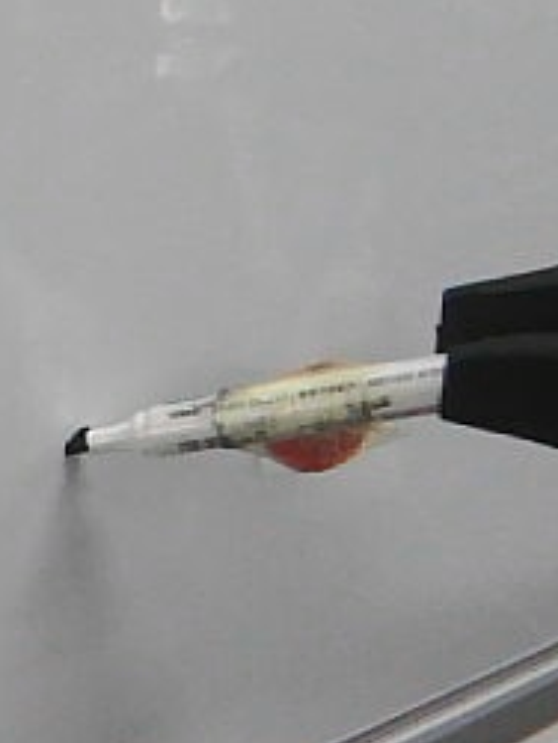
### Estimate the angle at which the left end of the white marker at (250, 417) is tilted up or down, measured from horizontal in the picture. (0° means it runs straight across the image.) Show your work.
Ends: left (66, 449); right (448, 383)
Result: down by 10°

